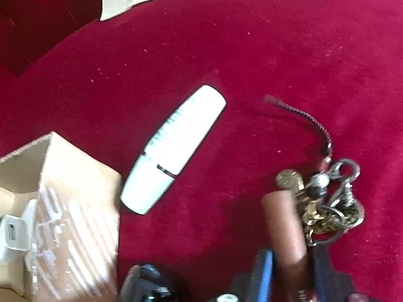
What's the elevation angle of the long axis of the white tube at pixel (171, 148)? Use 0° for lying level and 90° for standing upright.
1°
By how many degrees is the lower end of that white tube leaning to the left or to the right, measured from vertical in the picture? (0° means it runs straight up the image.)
36° left
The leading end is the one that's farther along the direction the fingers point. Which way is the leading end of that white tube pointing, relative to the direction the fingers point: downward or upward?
up
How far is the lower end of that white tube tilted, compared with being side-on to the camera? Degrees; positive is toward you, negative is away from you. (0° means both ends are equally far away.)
0
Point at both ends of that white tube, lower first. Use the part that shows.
(130, 209) and (217, 91)
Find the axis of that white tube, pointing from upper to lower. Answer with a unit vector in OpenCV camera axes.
(-0.61, 0.79, -0.07)
